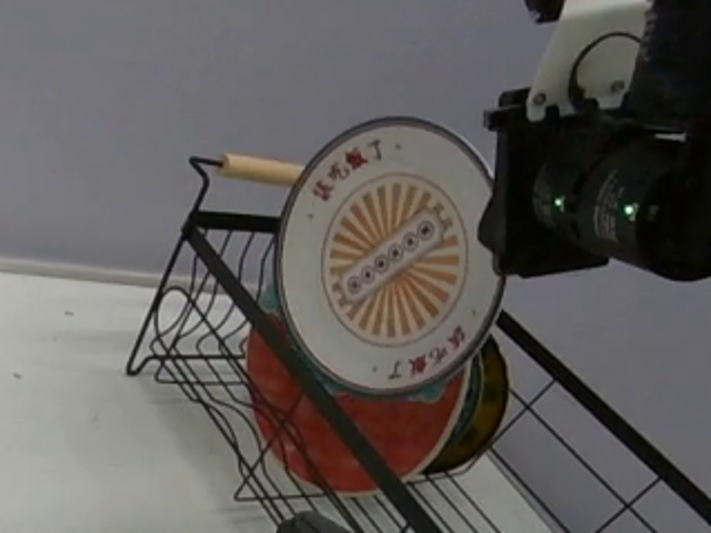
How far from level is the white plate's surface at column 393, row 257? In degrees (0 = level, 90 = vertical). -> 72°
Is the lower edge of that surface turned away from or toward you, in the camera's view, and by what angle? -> 1° toward me
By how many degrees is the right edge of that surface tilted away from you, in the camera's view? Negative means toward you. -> -4
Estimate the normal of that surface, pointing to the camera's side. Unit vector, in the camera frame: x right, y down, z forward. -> x=-0.10, y=-0.02, z=-0.99
